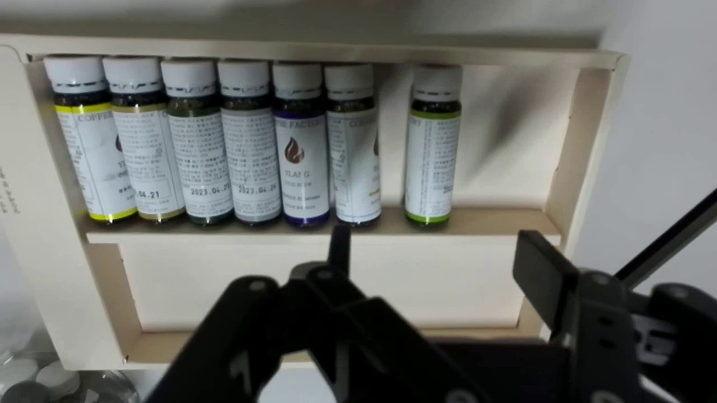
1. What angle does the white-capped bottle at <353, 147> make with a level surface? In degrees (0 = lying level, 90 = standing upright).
0°
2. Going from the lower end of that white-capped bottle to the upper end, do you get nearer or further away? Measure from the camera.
Nearer
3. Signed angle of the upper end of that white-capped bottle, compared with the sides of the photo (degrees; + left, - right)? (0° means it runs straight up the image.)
6
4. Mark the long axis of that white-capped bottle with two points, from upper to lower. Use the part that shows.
<344, 64> and <362, 225>
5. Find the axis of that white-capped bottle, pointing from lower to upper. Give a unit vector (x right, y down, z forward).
[-0.10, -0.90, -0.43]
